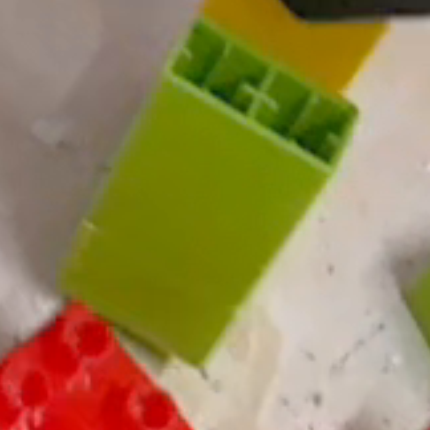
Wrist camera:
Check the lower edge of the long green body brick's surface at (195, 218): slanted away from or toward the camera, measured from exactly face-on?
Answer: Away
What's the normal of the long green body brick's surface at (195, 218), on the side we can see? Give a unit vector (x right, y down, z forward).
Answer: (-0.29, 0.57, -0.77)
